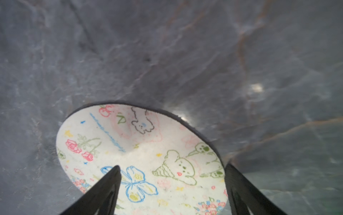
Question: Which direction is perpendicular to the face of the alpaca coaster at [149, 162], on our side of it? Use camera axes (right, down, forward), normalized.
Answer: (-0.19, 0.43, -0.88)

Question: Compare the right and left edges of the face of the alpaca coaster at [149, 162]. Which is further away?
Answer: Left.

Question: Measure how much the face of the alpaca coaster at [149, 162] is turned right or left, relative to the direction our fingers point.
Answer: 11 degrees left.

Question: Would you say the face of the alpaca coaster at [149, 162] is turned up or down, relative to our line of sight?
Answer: Down.

